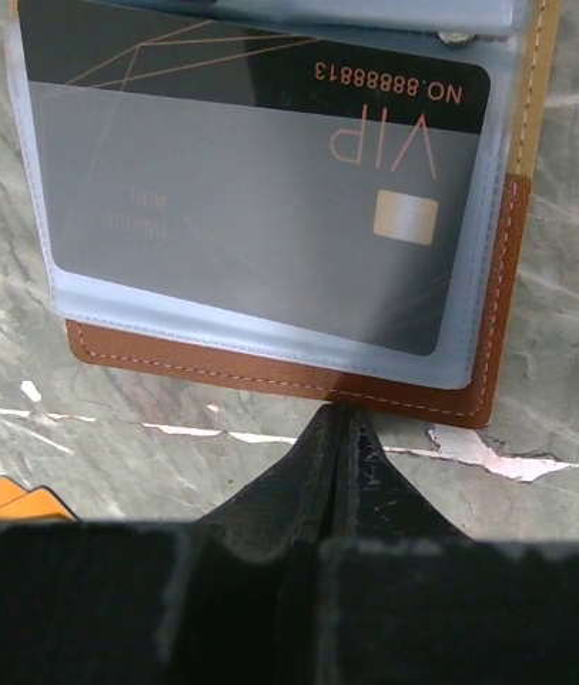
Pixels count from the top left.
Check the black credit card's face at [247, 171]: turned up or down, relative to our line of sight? Down.
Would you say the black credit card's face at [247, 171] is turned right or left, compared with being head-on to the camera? Left.
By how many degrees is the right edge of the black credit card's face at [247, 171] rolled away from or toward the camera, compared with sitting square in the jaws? Toward the camera by 10°.
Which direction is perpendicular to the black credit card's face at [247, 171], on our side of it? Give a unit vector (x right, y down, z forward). x=-0.30, y=0.45, z=-0.84
